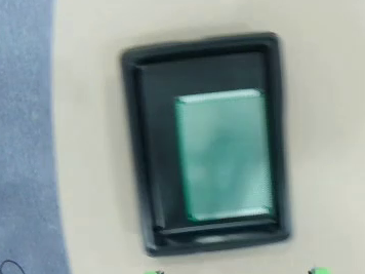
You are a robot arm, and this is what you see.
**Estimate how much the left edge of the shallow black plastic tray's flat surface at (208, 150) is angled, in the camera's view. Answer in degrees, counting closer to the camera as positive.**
-2

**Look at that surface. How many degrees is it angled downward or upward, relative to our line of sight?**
Down by 9°

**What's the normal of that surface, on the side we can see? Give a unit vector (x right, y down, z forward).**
x=-0.10, y=0.13, z=-0.99

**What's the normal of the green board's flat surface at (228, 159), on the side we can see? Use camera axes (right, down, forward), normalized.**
x=-0.10, y=0.12, z=-0.99

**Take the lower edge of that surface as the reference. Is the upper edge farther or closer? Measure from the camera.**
Closer

